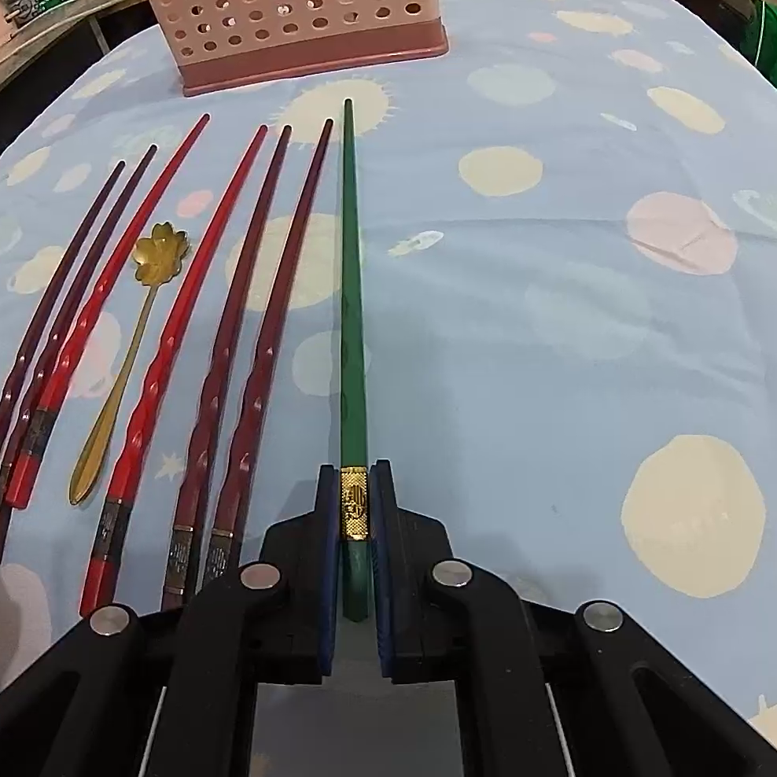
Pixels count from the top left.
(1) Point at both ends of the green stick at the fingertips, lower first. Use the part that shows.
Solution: (357, 620) and (347, 99)
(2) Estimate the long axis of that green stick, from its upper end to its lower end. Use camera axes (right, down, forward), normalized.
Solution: [0.06, 0.85, -0.52]
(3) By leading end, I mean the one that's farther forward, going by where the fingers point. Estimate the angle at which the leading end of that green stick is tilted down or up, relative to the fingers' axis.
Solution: 40 deg up
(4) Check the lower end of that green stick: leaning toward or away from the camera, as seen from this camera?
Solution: Toward the camera
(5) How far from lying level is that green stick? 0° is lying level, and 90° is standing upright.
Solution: 3 deg
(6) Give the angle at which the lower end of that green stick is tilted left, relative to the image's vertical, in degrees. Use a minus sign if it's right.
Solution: -1
